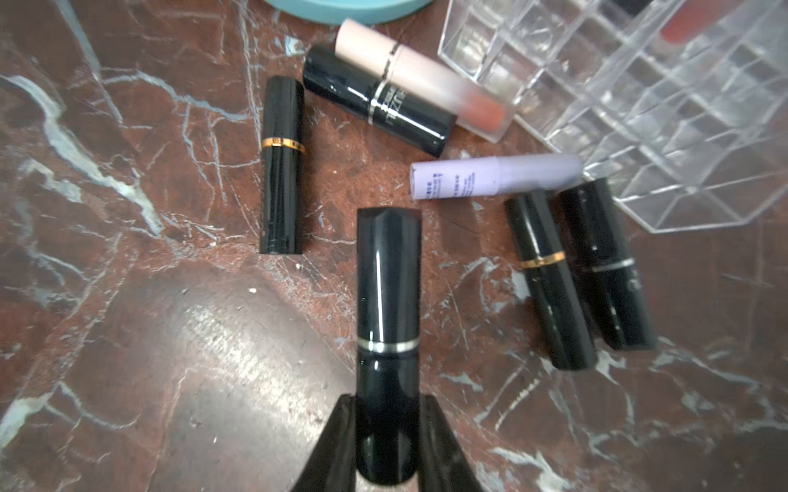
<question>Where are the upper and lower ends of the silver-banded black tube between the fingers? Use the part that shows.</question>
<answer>(389, 207) and (385, 484)</answer>
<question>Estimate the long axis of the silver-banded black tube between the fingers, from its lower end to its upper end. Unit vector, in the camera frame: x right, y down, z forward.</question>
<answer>(0.02, -1.00, 0.01)</answer>
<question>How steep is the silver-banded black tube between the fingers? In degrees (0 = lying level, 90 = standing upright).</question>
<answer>3 deg</answer>
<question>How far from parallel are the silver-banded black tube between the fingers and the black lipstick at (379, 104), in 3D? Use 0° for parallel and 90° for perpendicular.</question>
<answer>63 deg</answer>
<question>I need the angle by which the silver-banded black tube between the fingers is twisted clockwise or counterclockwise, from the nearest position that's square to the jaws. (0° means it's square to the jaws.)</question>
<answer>1 deg CW</answer>
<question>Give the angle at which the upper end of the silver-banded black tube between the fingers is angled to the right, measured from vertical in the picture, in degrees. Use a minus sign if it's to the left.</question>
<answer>1</answer>
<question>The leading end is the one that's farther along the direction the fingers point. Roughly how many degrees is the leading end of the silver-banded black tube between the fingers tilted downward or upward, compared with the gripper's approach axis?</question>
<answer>63 deg up</answer>
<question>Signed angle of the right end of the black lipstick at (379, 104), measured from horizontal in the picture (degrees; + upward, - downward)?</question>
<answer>-28</answer>
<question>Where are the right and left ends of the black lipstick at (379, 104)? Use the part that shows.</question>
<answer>(447, 140) and (303, 64)</answer>
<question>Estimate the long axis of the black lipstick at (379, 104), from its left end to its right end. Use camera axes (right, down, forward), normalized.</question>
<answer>(0.89, 0.46, -0.03)</answer>
